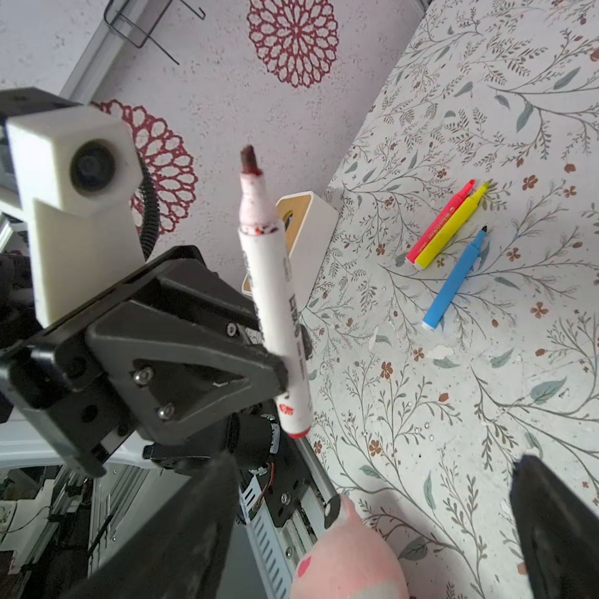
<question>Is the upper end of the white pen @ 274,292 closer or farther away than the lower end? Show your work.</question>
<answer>Ends: upper 241,145; lower 307,436
Axis, lower to upper (right, down, forward): x=-0.17, y=-0.82, z=-0.55
Result: Closer.</answer>
